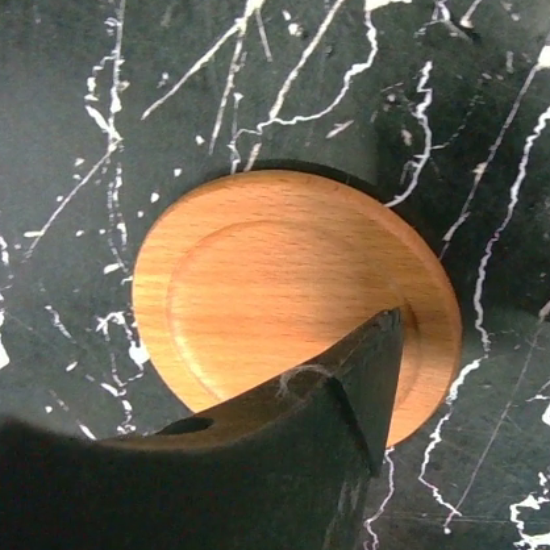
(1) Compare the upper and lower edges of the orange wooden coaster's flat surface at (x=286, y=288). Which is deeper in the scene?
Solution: The lower edge
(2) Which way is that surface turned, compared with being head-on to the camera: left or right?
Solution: Left
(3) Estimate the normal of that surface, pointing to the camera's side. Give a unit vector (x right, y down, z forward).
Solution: (-0.37, 0.46, -0.81)
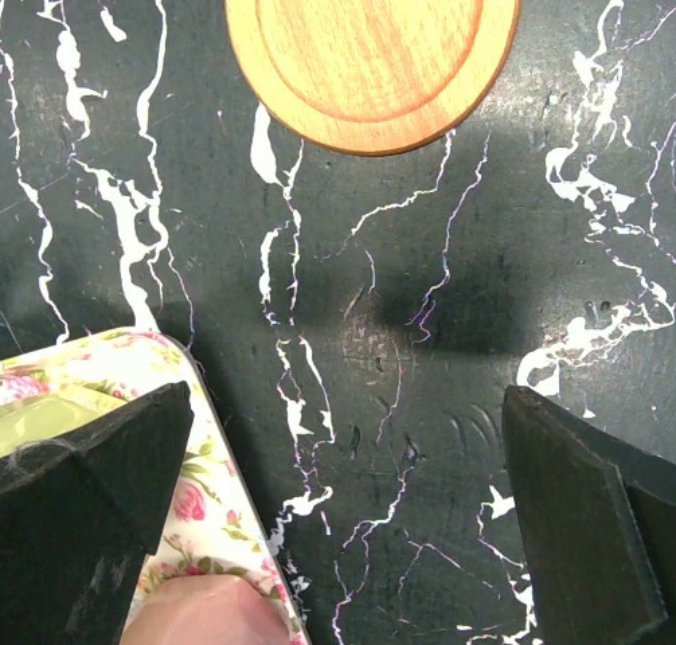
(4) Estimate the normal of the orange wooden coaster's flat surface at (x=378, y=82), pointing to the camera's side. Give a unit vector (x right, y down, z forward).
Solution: (-0.20, 0.28, -0.94)
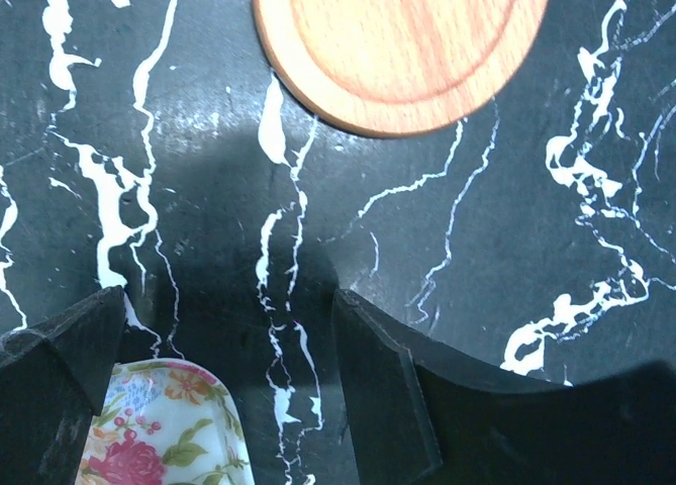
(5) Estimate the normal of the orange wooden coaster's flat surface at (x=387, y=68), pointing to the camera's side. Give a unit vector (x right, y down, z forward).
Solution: (0.24, 0.16, -0.96)
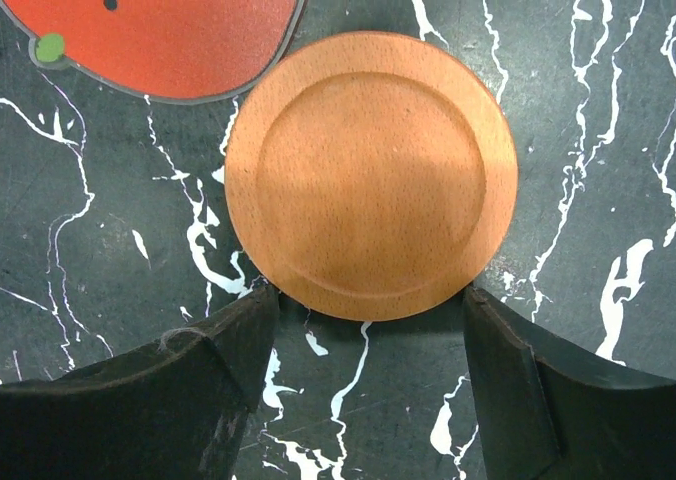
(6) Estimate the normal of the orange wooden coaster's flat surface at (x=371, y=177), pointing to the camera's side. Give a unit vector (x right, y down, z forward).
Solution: (-0.10, 0.32, -0.94)
